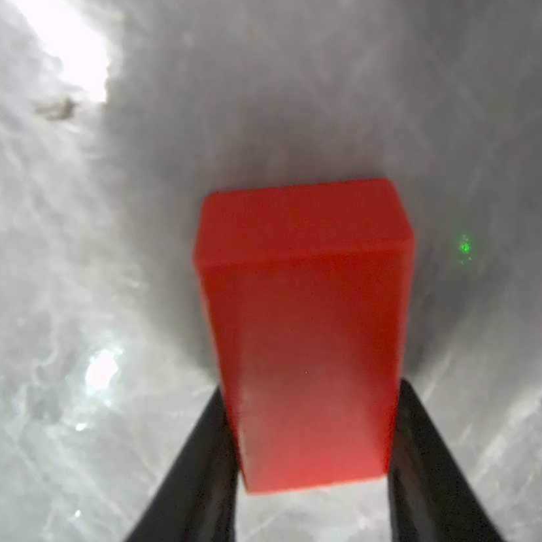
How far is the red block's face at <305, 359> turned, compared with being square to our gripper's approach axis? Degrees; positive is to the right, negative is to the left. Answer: 6
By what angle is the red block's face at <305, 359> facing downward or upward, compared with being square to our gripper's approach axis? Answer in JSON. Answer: {"direction": "down", "degrees": 1}
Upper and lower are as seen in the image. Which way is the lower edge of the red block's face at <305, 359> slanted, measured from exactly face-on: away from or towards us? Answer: away
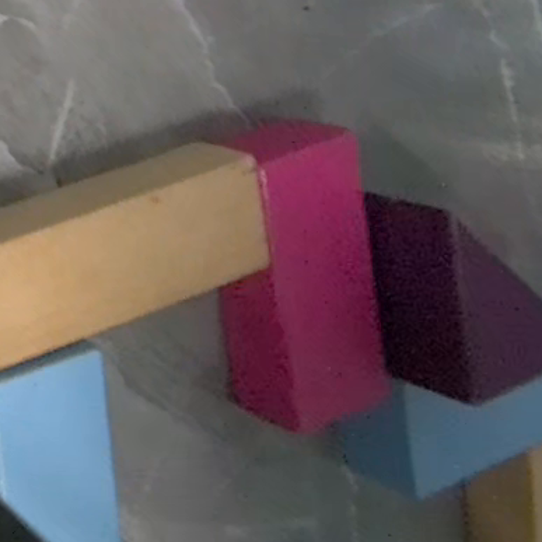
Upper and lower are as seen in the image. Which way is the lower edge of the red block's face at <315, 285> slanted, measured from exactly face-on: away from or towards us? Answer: away
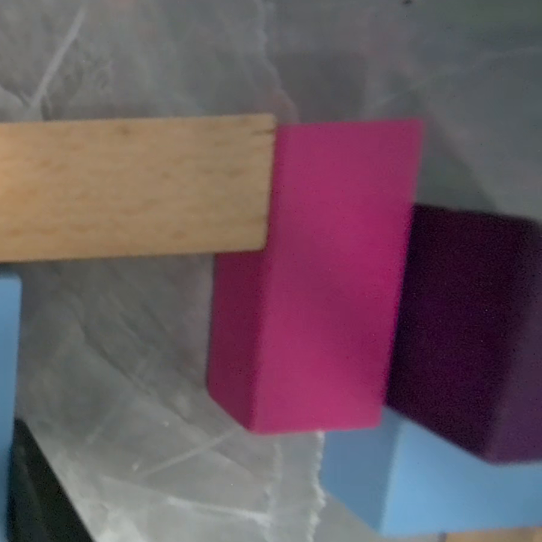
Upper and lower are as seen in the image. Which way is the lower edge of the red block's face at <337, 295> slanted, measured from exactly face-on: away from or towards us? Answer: away
